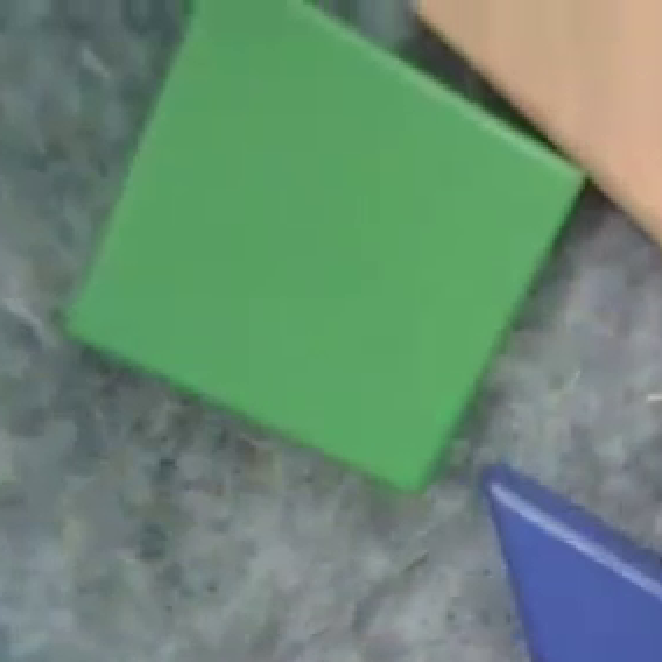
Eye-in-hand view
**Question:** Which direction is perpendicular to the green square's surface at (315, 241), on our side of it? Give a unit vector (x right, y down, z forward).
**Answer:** x=-0.02, y=0.15, z=-0.99

